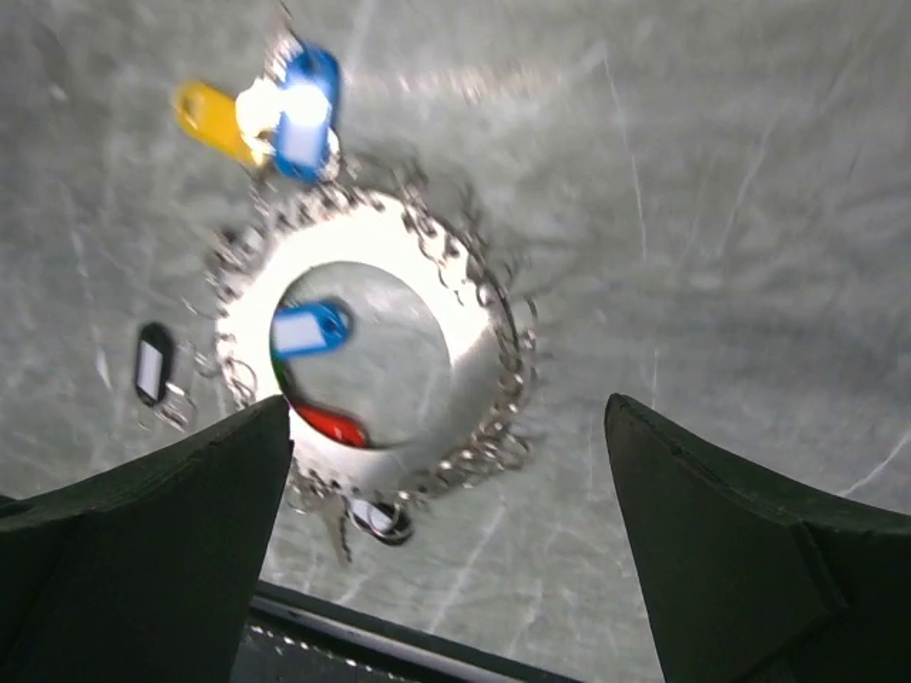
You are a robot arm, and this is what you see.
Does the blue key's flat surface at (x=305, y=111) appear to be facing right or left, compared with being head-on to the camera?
left
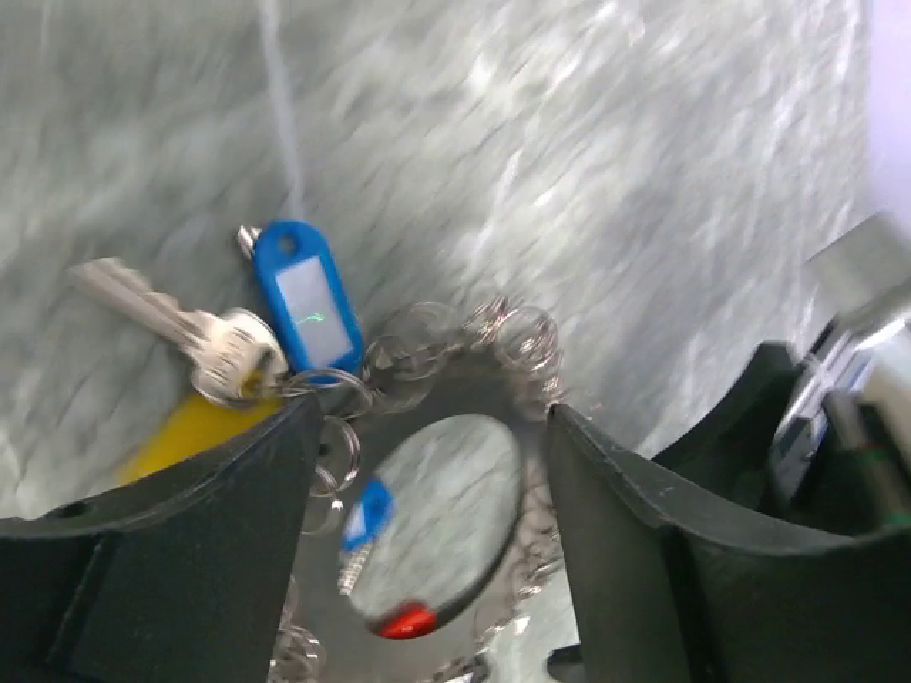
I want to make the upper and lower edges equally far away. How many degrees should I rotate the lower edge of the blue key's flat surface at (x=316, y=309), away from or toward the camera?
turn it toward the camera by 4 degrees
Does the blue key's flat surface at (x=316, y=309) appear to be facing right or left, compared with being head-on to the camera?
right
